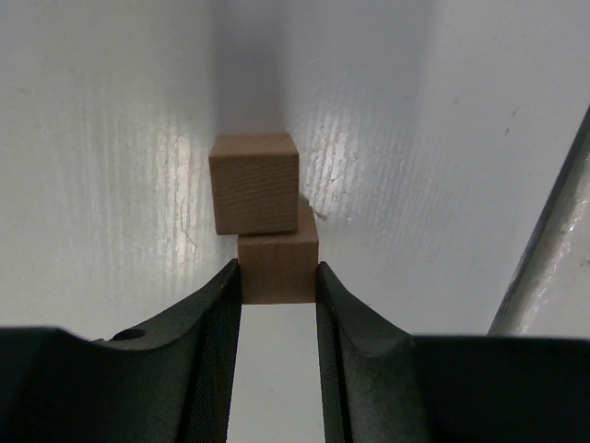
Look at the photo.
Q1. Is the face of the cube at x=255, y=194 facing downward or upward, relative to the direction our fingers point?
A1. upward

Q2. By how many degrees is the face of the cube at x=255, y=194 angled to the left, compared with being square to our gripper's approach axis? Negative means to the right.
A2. -4

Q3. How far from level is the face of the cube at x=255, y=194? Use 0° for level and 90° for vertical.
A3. 4 degrees

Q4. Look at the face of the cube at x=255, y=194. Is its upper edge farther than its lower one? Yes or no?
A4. no

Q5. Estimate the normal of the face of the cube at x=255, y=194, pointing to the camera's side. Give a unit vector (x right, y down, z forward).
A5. x=0.05, y=0.46, z=-0.89

